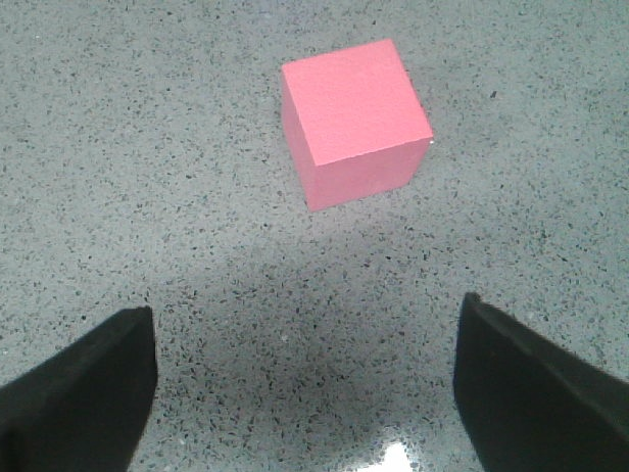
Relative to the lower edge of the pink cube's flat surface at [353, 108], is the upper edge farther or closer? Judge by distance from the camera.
farther
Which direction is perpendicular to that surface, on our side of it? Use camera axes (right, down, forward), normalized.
(0.05, -0.31, -0.95)
